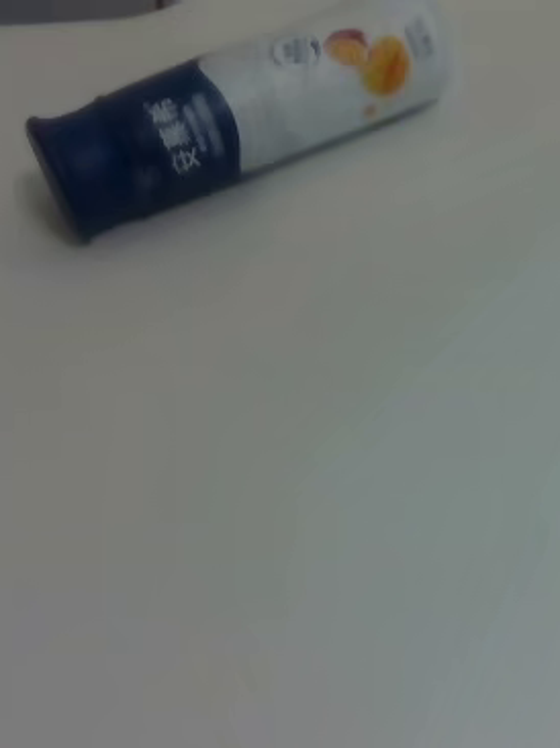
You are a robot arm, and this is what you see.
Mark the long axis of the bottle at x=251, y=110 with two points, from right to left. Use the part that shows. x=445, y=31 and x=51, y=190
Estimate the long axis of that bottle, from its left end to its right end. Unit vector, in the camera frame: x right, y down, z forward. x=0.89, y=-0.43, z=0.14
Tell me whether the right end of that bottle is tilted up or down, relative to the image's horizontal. up
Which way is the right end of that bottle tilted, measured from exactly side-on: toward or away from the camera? away from the camera
